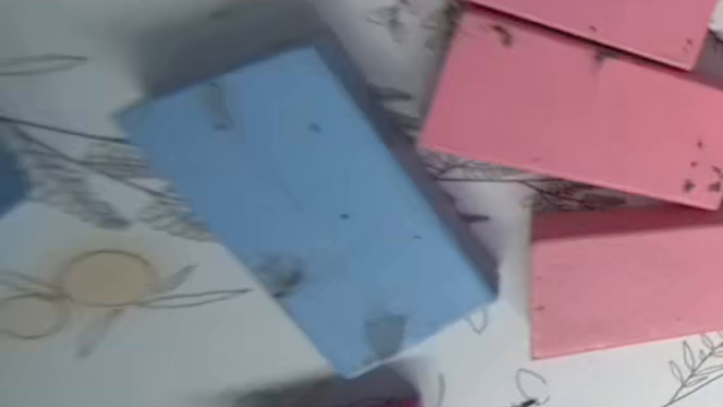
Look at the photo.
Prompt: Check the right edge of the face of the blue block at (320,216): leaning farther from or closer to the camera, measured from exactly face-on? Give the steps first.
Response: Normal (right, down, forward): (-0.15, 0.34, -0.93)
Result: Closer

